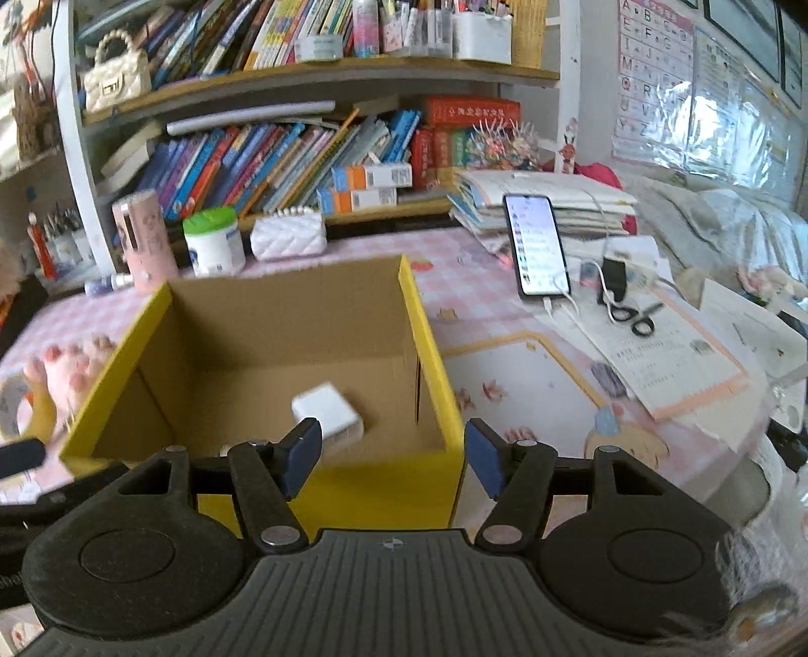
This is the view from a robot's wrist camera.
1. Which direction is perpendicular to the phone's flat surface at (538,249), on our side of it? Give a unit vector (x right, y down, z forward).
x=0.00, y=-0.26, z=-0.97
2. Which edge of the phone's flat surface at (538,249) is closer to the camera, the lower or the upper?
The lower edge.
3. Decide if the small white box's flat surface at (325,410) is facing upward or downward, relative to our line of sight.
Upward.
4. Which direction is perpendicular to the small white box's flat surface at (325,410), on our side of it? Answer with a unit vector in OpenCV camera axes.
x=0.01, y=-0.79, z=-0.61
